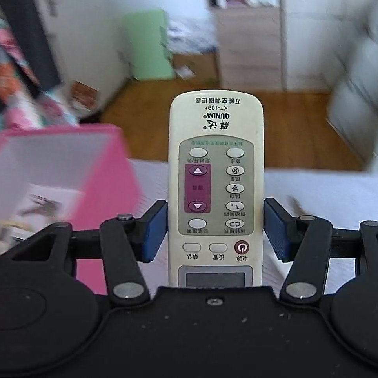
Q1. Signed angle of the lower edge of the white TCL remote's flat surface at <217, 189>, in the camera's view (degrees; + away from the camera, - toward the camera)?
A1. 1

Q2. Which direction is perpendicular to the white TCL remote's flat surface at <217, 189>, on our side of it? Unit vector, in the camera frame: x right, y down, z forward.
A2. (-0.08, 0.02, -1.00)

